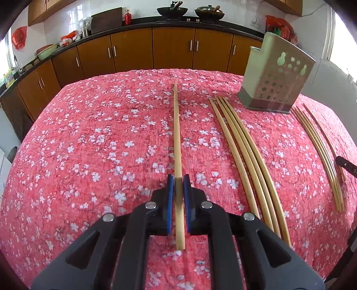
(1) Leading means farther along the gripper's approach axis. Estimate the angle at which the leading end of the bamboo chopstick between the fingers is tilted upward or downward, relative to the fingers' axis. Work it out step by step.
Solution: Ends: upper (x=175, y=81); lower (x=180, y=249)
Axis, lower to upper (right, down, forward): [-0.03, -0.78, 0.63]
Fingers: [-0.01, -0.26, 0.97]
Result: Upward by 36°
